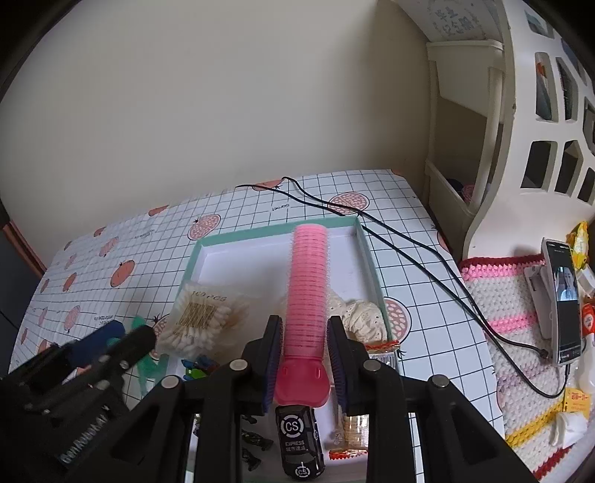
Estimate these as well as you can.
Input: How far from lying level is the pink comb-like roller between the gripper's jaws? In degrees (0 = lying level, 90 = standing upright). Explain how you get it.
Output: Ends: upper (x=312, y=224); lower (x=299, y=406)
Axis, lower to upper (right, down, forward): x=0.09, y=-0.83, z=0.55
Up: x=-0.17, y=-0.72, z=-0.67
Result: 12 deg
